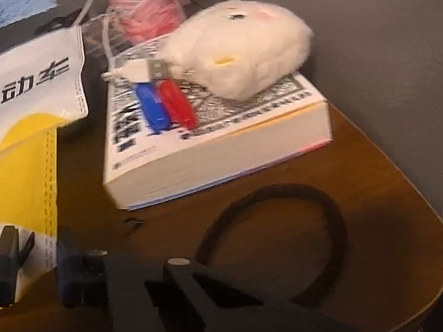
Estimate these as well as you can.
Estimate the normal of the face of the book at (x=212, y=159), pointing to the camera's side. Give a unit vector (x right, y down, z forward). x=0.19, y=0.52, z=-0.84
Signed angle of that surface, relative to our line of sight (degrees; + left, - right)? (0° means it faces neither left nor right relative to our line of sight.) -11
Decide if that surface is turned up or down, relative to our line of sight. down
